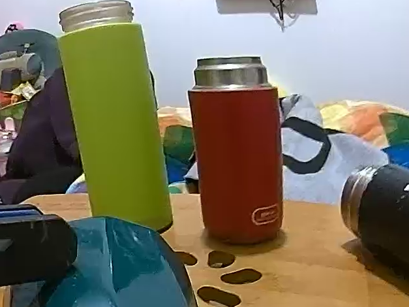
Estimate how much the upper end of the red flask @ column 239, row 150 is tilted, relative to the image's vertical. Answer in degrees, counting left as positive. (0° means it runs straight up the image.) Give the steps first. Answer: Ends: upper column 231, row 57; lower column 241, row 243
Result: 3
